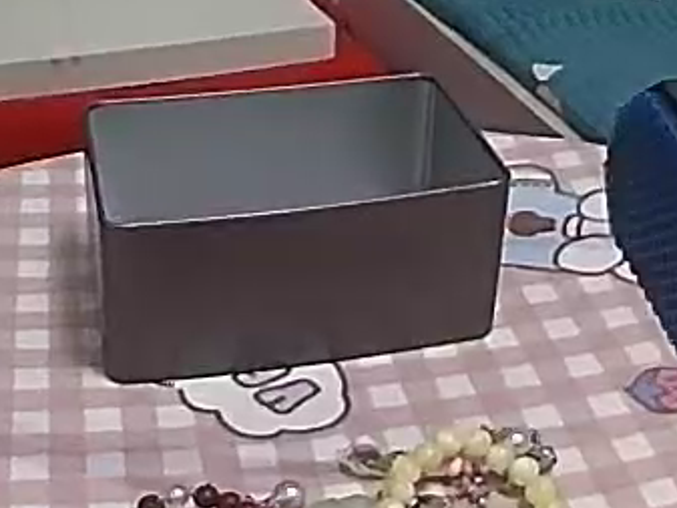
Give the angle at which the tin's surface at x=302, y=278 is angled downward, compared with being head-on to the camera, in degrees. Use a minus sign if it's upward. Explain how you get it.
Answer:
Normal (right, down, forward): (0.25, 0.54, -0.80)
Result: 35
